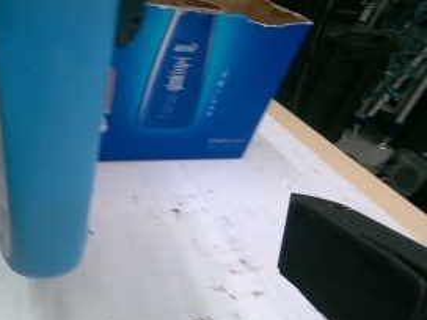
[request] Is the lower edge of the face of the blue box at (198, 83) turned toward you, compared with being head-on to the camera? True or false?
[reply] False
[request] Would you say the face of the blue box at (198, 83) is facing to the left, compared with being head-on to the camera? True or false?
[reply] False
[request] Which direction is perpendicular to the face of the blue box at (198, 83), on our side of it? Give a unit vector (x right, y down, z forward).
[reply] [0.43, 0.61, -0.67]
